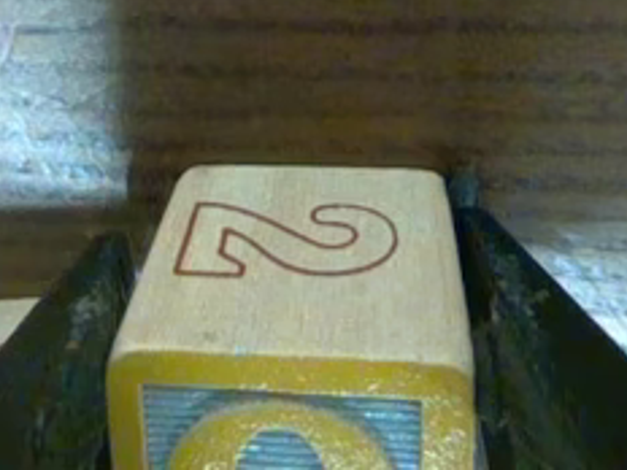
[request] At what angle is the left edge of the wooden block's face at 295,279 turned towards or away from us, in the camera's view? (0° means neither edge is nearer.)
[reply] away from us by 3°
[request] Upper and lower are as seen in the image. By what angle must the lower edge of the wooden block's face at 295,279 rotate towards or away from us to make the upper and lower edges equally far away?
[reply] turn it away from us by 51°
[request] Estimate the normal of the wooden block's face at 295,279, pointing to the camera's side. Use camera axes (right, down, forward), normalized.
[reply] x=-0.03, y=-0.80, z=-0.60
